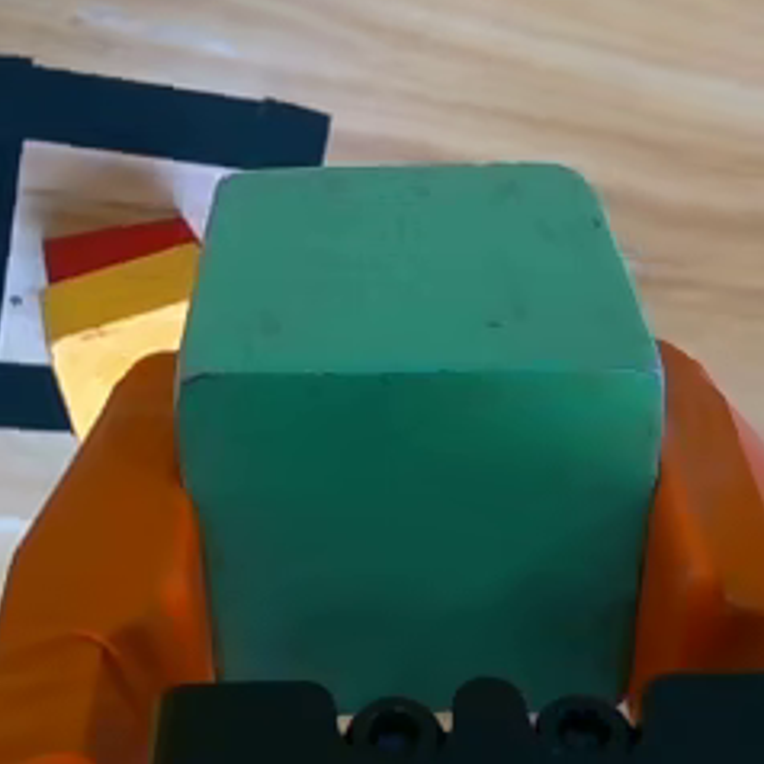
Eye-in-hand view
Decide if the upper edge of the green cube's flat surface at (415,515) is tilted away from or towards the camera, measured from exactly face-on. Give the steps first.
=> Normal (right, down, forward): [0.02, 0.56, -0.83]
Result: Towards
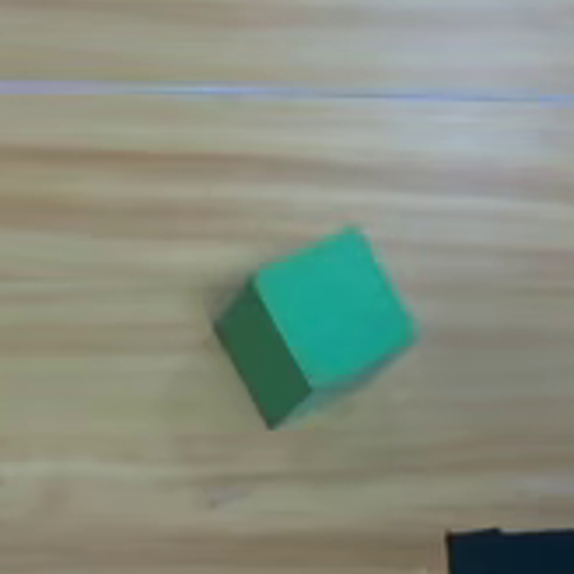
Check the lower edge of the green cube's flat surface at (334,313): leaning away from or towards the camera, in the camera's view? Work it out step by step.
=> Normal (right, down, forward): [0.30, -0.41, -0.86]
Result: Towards
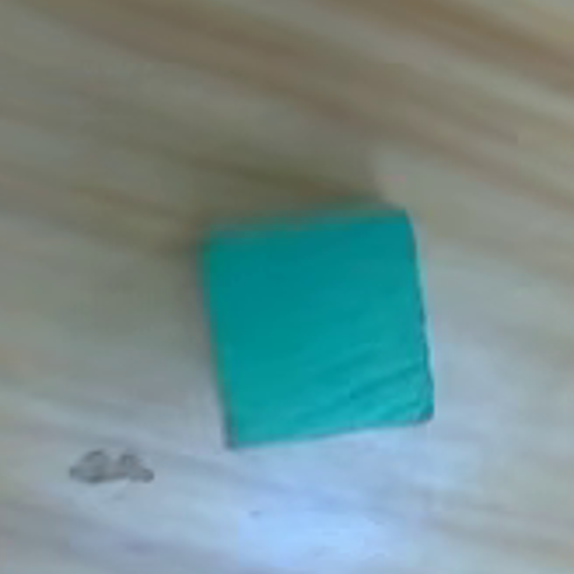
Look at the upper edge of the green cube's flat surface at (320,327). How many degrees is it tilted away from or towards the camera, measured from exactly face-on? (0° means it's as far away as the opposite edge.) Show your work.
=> Normal (right, down, forward): [0.07, 0.08, -0.99]
Result: Towards by 6°
